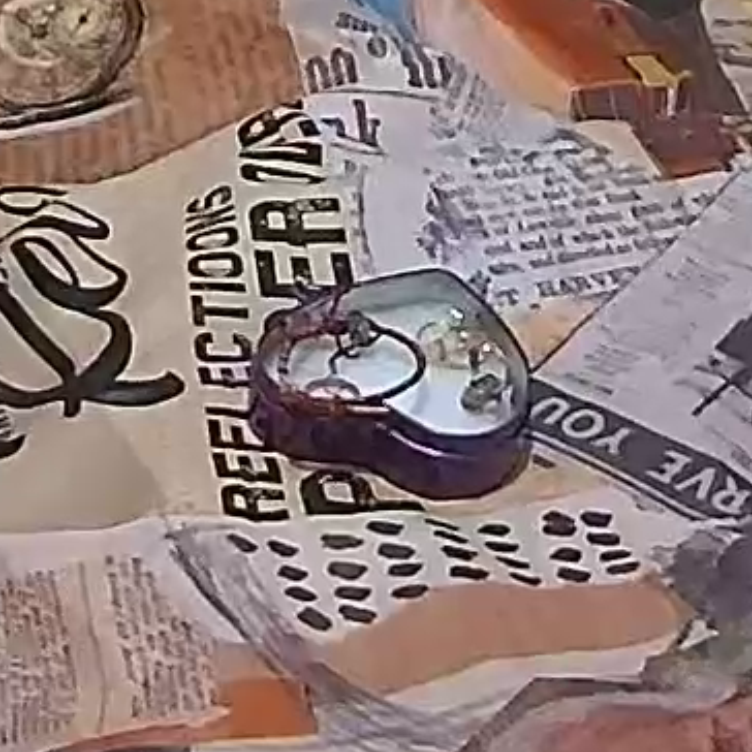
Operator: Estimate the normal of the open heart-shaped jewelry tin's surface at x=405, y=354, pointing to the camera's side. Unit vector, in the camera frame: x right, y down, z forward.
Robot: x=0.07, y=-0.73, z=-0.67
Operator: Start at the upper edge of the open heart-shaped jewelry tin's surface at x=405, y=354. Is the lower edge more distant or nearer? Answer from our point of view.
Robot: nearer
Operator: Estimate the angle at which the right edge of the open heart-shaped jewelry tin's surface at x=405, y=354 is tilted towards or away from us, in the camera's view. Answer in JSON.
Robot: {"direction": "away", "degrees": 7}
